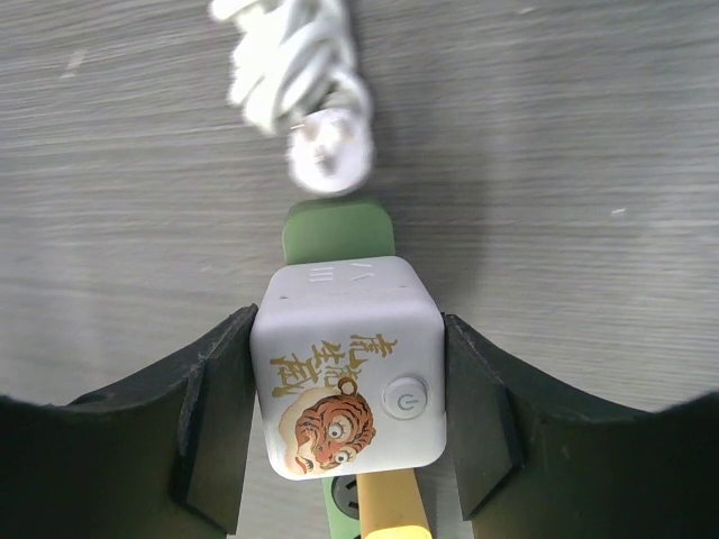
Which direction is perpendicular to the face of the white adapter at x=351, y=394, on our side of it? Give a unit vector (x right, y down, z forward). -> x=0.04, y=0.24, z=-0.97
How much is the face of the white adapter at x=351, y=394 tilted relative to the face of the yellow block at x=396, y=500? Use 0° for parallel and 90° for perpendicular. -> 86°
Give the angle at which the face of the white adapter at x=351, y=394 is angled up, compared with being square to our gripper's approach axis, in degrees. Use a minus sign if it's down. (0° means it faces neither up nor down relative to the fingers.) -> 36
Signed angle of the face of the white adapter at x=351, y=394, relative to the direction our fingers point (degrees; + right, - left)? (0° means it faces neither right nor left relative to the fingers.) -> 3
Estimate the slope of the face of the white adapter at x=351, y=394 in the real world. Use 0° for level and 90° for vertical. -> 23°
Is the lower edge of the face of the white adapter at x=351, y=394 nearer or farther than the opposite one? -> farther
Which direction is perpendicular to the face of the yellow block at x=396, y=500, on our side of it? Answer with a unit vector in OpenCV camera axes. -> x=-0.11, y=-0.94, z=-0.32
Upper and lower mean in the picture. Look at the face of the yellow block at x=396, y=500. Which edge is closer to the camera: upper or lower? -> the lower edge
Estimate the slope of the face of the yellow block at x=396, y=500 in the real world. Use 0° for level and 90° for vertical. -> 85°
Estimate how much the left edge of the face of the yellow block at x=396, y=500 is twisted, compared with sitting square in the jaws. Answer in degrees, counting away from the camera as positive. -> 7
